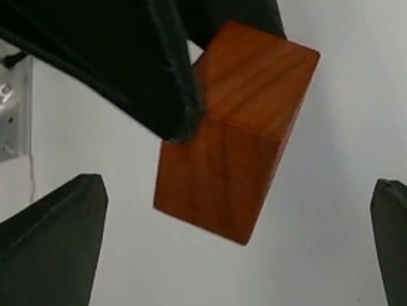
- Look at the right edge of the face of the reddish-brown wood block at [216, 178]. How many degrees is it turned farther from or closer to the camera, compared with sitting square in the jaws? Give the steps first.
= Normal (right, down, forward): (-0.31, 0.57, -0.76)
Line between the fingertips: (1.00, 0.00, -0.06)
Result: Closer to the camera by 15 deg
